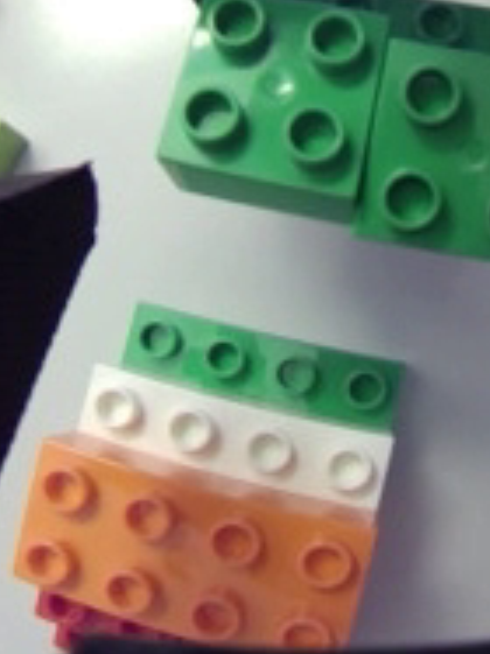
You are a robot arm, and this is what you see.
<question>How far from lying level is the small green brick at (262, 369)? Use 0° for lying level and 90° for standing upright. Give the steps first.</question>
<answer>Ends: right (397, 399); left (129, 332)
Axis, left to right (right, down, forward): [0.96, 0.25, -0.15]
Up: [-0.14, -0.04, -0.99]
Result: 0 degrees.</answer>
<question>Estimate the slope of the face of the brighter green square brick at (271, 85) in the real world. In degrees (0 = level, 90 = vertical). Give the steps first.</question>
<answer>Normal (right, down, forward): [-0.11, -0.06, -0.99]
Up: [-0.14, -0.04, -0.99]
Result: 2 degrees.</answer>
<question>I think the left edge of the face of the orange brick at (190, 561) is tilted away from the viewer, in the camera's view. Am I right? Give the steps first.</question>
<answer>Normal (right, down, forward): [-0.13, -0.06, -0.99]
Result: Yep.</answer>
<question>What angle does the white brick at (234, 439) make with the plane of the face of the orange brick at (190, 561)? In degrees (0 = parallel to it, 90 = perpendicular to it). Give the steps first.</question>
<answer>Ends: right (385, 471); left (84, 396)
Axis, left to right (right, down, forward): [0.96, 0.23, -0.14]
Other normal: [-0.13, -0.06, -0.99]
Result: 0 degrees.</answer>
